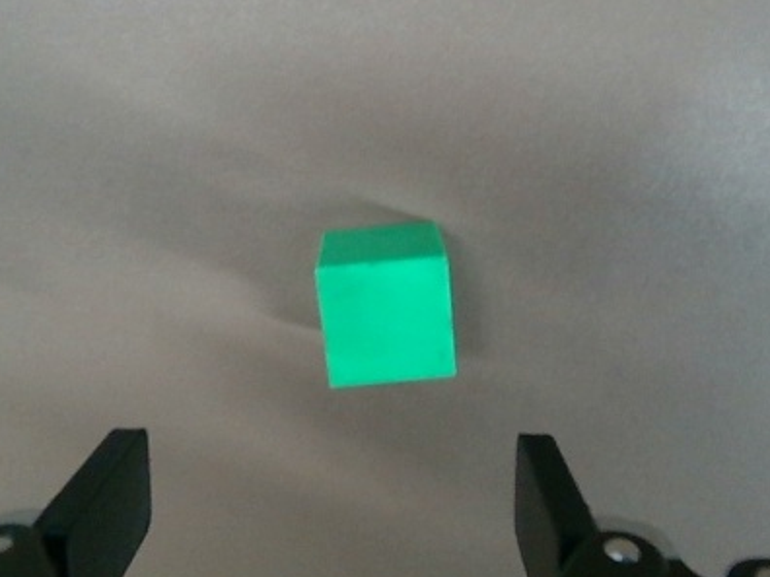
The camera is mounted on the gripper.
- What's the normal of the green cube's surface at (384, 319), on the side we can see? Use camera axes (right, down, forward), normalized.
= [0.01, 0.32, -0.95]
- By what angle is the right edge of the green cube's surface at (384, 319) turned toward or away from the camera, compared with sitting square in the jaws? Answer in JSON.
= {"direction": "none", "degrees": 0}
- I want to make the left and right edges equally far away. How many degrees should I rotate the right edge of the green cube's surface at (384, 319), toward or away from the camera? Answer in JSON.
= {"turn": "none", "degrees": 0}
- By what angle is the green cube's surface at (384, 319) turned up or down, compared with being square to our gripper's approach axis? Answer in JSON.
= {"direction": "down", "degrees": 7}
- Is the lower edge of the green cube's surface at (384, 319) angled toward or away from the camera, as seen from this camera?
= away
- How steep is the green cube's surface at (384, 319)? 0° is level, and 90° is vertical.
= 3°
